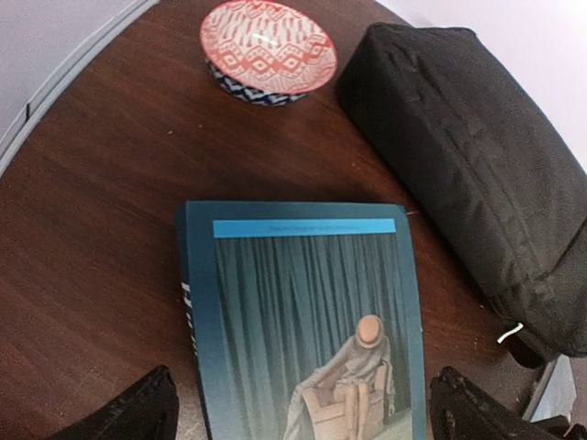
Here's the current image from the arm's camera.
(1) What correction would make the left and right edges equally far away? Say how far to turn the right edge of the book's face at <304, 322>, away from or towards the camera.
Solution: turn it 25 degrees towards the camera
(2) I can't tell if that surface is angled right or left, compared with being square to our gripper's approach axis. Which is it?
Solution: right
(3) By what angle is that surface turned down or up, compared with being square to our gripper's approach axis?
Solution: 39 degrees up
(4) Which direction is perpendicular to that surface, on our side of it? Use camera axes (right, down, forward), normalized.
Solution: x=0.38, y=-0.25, z=-0.89
